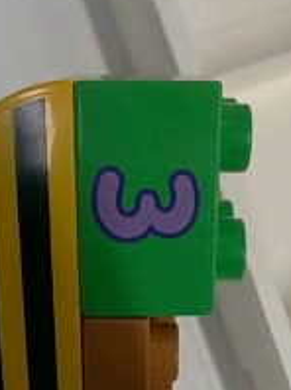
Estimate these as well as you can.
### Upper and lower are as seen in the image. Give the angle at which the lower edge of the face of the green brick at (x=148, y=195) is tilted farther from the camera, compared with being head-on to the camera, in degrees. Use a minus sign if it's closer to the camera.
8

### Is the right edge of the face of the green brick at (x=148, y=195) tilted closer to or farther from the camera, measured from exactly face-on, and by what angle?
2° farther

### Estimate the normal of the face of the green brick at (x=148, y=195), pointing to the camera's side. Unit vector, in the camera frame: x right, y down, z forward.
(0.04, 0.13, -0.99)

